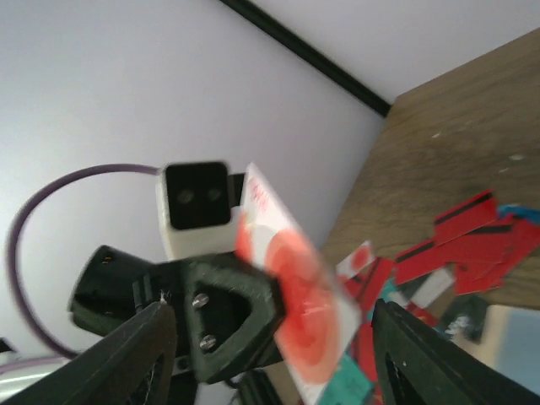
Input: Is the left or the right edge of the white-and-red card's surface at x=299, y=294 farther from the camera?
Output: The left edge
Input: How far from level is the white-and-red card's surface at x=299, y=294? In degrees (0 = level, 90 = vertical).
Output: 33 degrees
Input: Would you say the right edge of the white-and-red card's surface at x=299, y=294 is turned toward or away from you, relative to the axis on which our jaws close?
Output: Toward me
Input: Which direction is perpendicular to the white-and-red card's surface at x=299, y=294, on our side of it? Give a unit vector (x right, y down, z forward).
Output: x=-0.91, y=0.05, z=-0.42
